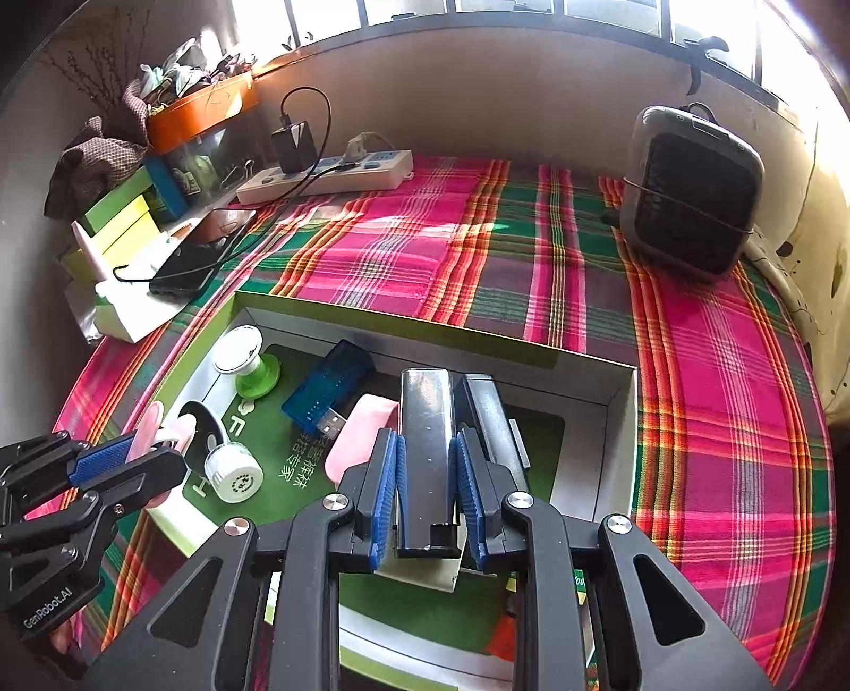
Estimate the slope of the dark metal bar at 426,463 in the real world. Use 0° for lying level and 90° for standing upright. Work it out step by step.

Ends: lower 421,557; upper 430,368
Axis, upper to lower (right, down, forward): x=-0.04, y=0.73, z=-0.68
Up: x=-0.10, y=-0.63, z=-0.77
Result: 4 deg.

